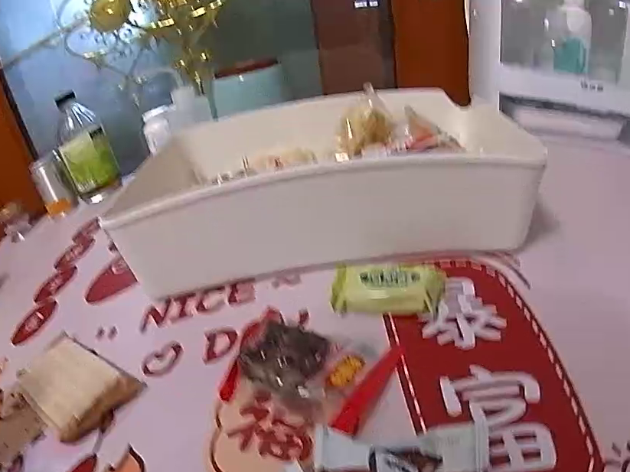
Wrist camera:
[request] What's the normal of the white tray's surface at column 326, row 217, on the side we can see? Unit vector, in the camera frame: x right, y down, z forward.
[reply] x=0.01, y=0.55, z=-0.83
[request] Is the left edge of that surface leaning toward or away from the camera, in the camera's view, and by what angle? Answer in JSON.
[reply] {"direction": "toward", "degrees": 2}
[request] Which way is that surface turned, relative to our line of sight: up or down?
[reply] down
